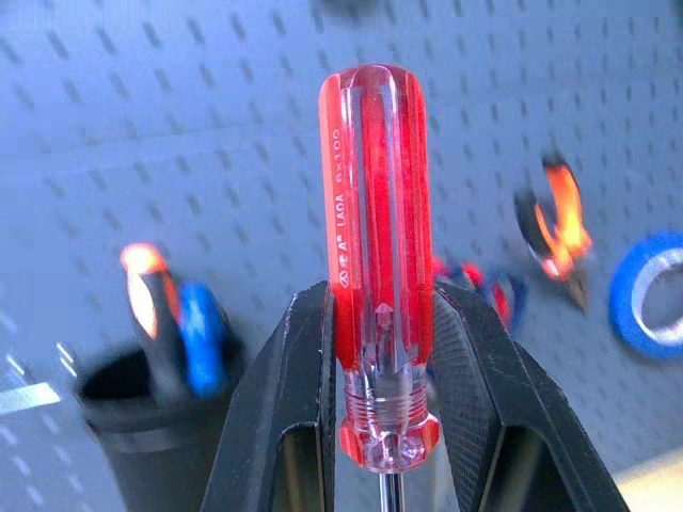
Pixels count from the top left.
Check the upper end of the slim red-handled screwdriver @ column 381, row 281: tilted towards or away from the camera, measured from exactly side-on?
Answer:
towards
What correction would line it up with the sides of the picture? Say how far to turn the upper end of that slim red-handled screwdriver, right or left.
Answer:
turn it 2° right
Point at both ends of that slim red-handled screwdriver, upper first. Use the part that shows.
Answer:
column 374, row 65 and column 387, row 510
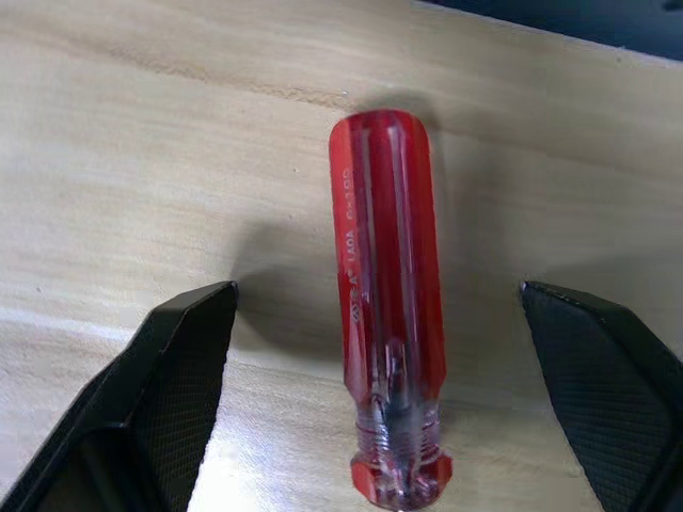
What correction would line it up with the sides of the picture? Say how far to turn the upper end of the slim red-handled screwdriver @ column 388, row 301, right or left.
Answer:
turn it 4° right
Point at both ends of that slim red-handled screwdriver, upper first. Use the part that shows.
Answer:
column 373, row 111 and column 404, row 510
